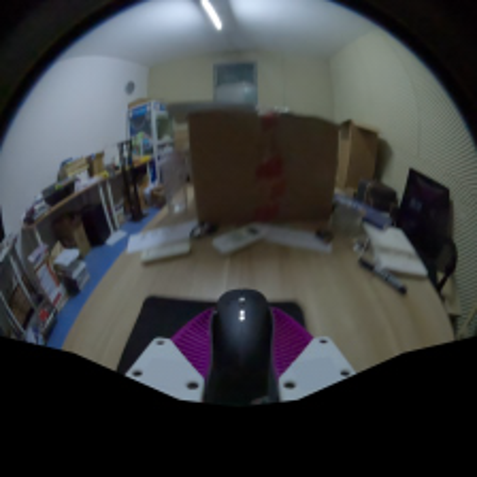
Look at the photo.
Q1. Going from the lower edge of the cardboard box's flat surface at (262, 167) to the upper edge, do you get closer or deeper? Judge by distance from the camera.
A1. Closer.

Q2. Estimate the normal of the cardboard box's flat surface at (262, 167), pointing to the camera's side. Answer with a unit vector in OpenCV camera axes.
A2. [0.07, 0.51, -0.86]

